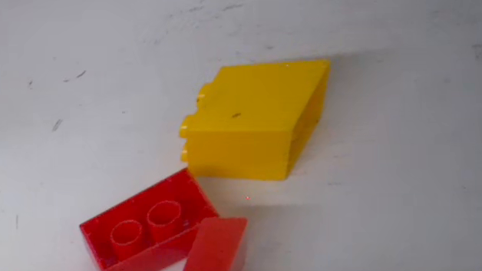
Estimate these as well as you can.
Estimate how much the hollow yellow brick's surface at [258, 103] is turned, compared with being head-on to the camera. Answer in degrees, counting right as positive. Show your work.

Normal (right, down, forward): [-0.08, -0.64, -0.76]
Result: -6

